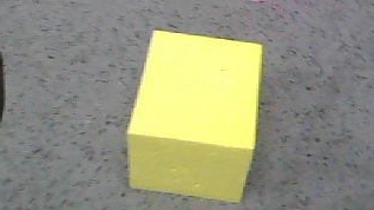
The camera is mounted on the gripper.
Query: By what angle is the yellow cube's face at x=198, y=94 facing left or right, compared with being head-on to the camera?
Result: right by 3 degrees
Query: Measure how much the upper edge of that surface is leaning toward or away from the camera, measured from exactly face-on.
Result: away by 31 degrees
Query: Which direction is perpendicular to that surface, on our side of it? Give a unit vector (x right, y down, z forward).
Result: [0.03, -0.50, -0.86]
